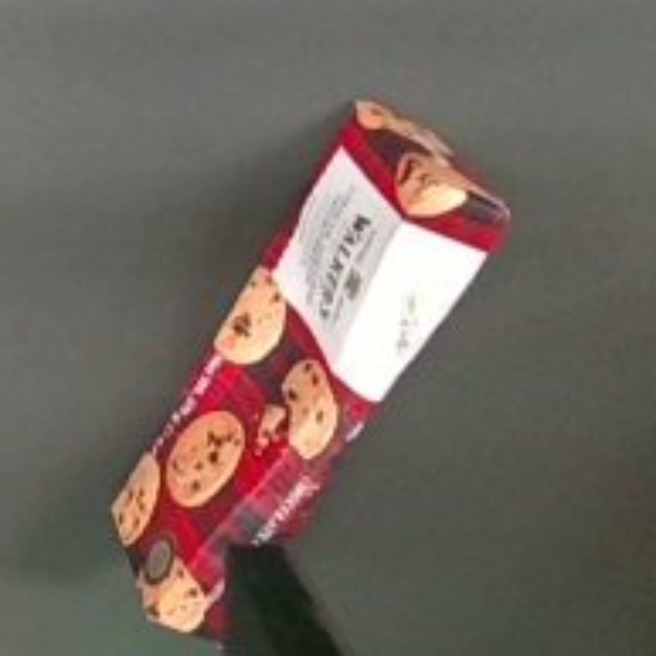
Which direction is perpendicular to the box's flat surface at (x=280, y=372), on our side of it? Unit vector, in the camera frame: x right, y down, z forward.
[-0.78, -0.24, -0.57]
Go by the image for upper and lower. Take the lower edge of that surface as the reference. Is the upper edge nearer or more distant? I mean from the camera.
more distant
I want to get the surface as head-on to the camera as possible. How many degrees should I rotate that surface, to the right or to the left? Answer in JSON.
{"turn": "right", "degrees": 55}
